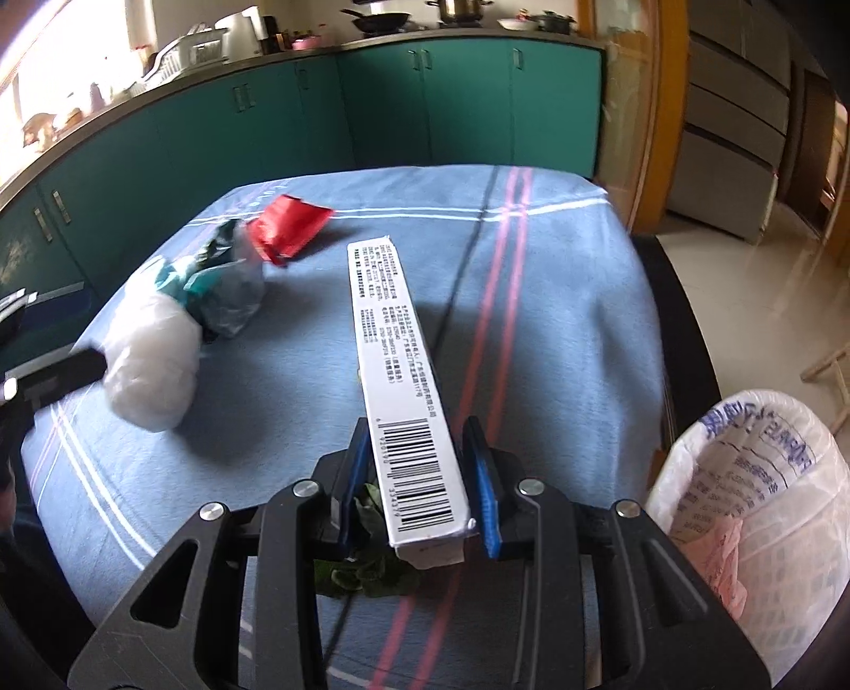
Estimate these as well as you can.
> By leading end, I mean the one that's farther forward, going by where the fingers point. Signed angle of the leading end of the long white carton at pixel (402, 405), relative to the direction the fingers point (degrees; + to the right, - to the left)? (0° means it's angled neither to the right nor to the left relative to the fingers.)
-15
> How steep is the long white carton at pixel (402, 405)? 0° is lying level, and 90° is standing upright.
1°
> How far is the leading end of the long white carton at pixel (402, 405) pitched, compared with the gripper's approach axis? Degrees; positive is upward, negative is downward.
35
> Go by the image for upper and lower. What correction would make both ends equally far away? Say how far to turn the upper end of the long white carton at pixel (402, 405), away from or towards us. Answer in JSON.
{"turn": "towards", "degrees": 40}
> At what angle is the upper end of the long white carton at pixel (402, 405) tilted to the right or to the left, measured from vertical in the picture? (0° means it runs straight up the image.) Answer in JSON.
{"direction": "left", "degrees": 13}
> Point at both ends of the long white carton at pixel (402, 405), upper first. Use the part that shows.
(367, 239) and (441, 567)
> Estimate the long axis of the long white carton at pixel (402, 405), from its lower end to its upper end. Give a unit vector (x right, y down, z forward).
x=-0.23, y=-0.75, z=0.62
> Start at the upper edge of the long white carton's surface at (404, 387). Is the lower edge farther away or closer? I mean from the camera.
closer
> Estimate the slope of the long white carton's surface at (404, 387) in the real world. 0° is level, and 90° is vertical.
6°
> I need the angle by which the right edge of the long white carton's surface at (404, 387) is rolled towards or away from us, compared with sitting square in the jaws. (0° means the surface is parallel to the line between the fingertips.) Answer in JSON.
{"direction": "none", "degrees": 0}
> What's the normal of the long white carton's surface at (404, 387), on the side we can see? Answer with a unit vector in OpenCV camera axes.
x=0.01, y=-0.64, z=-0.77
